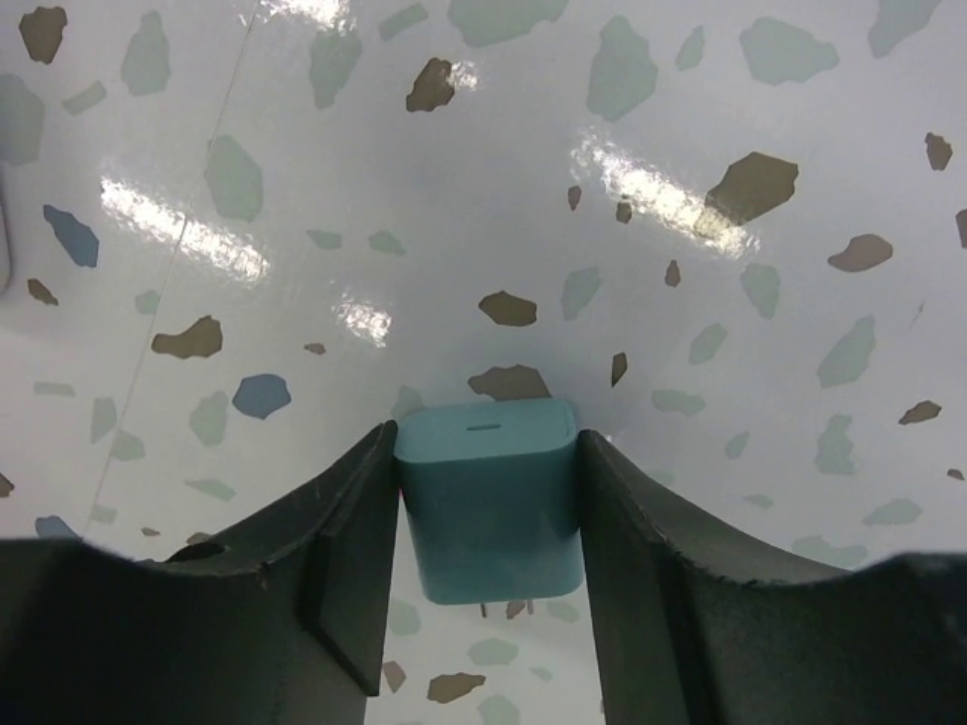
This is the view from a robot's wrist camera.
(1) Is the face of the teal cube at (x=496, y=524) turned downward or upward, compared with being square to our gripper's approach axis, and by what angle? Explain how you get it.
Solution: Normal (right, down, forward): (0.00, 0.41, -0.91)
Fingers: (0.01, -0.76, 0.65)
Result: 25° upward
